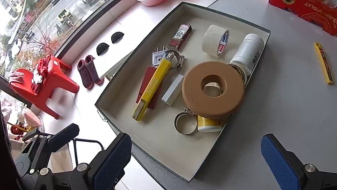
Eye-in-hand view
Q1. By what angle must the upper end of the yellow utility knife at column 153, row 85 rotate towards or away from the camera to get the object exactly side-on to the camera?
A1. turn it 5 degrees away from the camera

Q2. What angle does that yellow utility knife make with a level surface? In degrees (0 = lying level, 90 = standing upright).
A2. 15 degrees

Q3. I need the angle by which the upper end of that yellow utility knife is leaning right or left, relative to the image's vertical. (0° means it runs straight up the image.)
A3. 29 degrees right

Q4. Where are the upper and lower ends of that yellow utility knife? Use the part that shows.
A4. column 172, row 52 and column 135, row 119

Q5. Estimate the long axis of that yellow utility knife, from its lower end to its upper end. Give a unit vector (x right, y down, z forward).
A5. (0.49, -0.87, -0.09)

